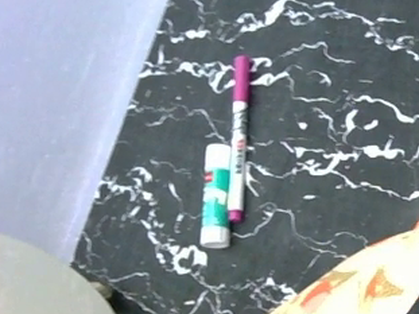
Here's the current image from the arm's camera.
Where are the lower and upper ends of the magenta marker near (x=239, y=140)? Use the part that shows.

(x=235, y=223) and (x=243, y=55)

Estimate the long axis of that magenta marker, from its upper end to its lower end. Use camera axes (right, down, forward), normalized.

x=-0.07, y=0.92, z=-0.39

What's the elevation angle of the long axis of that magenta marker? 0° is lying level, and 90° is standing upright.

0 degrees

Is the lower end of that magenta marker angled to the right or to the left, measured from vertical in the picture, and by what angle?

3 degrees left

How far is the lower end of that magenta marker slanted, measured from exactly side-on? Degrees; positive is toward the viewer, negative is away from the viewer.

25

